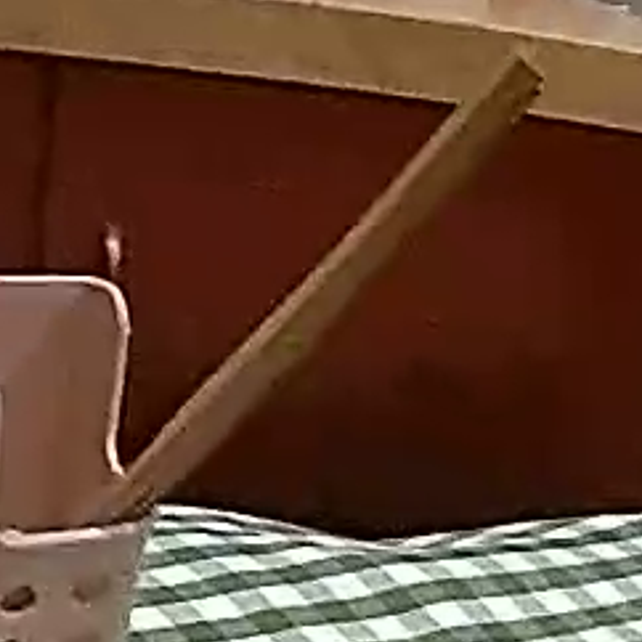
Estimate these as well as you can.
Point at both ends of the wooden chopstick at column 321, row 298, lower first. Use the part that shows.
column 101, row 528 and column 530, row 61

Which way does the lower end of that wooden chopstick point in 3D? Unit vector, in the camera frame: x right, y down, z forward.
[-0.68, 0.70, 0.22]

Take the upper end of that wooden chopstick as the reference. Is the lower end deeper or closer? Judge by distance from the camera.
deeper

